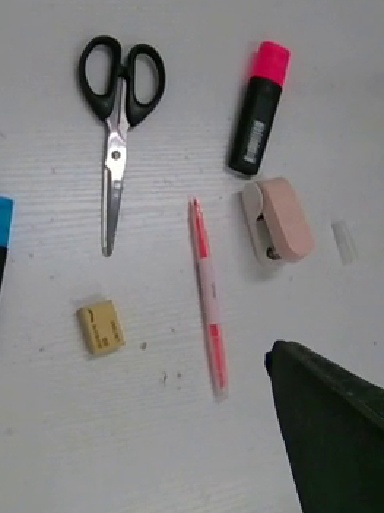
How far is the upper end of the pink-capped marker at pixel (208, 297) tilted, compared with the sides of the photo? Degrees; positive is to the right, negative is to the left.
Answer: -8
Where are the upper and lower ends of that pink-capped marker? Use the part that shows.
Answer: (194, 197) and (222, 398)
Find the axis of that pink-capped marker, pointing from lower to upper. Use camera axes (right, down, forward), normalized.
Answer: (-0.14, -0.98, 0.11)
